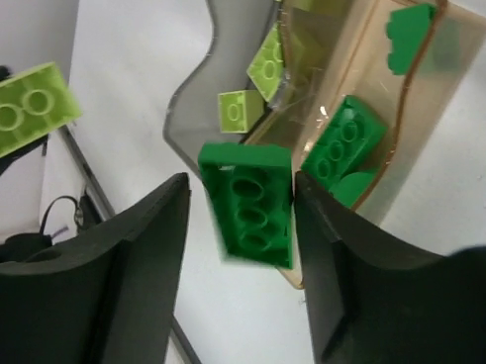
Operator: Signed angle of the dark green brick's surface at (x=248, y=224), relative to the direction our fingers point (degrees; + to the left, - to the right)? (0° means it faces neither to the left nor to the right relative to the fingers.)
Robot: 1
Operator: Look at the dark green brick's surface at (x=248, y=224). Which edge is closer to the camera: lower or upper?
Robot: Upper.
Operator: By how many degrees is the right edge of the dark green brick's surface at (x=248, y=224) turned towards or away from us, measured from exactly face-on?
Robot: 3 degrees towards.
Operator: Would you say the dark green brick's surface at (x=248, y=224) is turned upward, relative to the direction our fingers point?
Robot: Yes.
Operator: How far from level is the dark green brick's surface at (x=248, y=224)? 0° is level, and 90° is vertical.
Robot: 53 degrees.
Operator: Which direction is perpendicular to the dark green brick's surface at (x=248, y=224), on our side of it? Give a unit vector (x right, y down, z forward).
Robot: x=-0.04, y=0.68, z=-0.73
